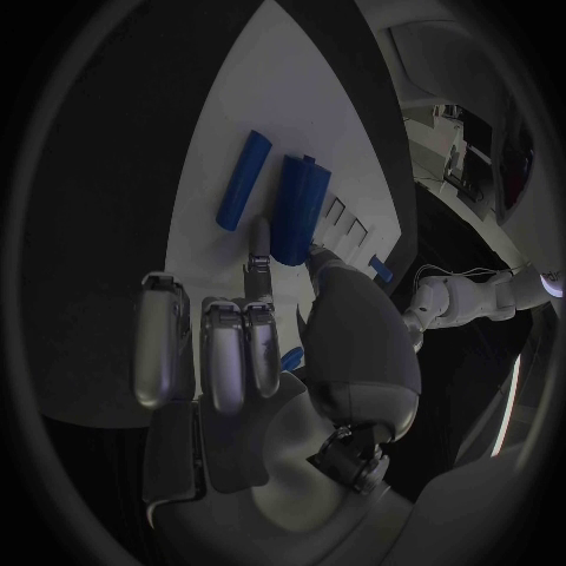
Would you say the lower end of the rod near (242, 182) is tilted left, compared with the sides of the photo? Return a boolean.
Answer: True
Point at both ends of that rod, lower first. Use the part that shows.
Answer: (224, 229) and (262, 135)
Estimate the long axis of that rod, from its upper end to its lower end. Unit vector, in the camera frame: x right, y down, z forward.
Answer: (-0.51, 0.75, 0.43)
